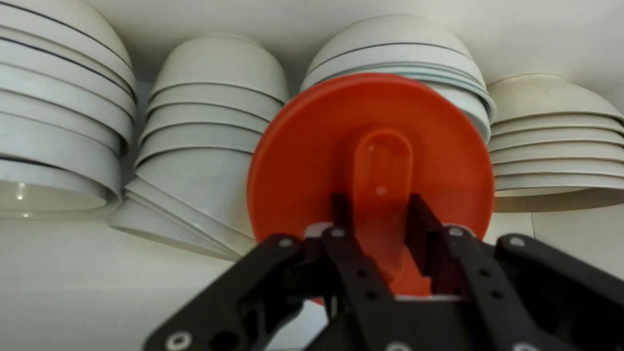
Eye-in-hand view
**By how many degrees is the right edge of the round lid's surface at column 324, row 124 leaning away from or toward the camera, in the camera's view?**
away from the camera by 7 degrees

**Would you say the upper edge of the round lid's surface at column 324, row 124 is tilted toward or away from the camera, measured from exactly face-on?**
toward the camera

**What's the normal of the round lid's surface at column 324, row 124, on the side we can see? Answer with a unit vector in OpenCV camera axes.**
x=0.09, y=0.39, z=-0.92

